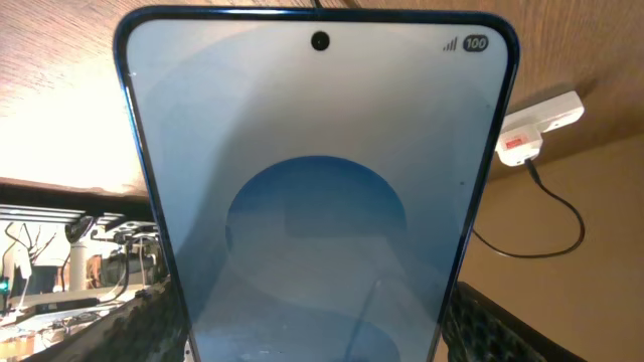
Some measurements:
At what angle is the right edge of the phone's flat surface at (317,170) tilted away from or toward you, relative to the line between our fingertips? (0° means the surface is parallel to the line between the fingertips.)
1 degree away.
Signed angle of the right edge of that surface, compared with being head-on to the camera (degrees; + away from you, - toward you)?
1
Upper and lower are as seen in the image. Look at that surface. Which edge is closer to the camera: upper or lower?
Upper.
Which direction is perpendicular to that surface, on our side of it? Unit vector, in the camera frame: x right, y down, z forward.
(0.02, 0.44, -0.90)
